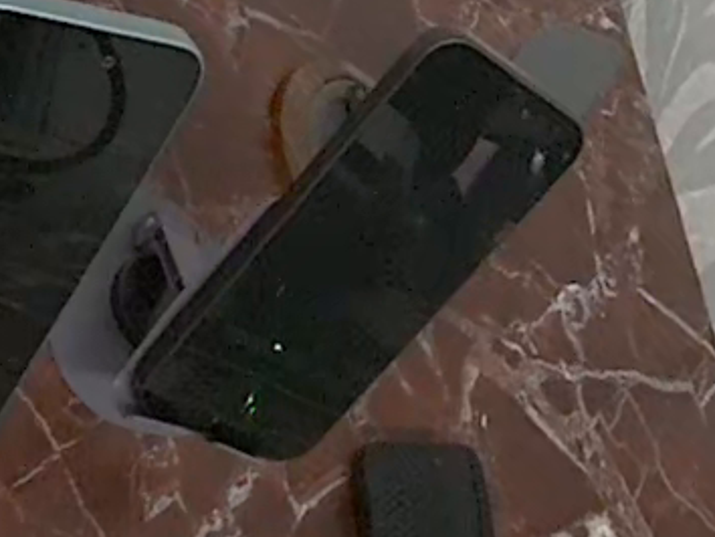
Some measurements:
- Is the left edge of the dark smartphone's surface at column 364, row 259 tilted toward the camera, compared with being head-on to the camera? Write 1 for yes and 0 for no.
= 1
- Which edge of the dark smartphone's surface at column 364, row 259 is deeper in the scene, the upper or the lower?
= lower
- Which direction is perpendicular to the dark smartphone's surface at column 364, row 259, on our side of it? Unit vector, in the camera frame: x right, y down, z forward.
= [0.31, 0.65, -0.69]
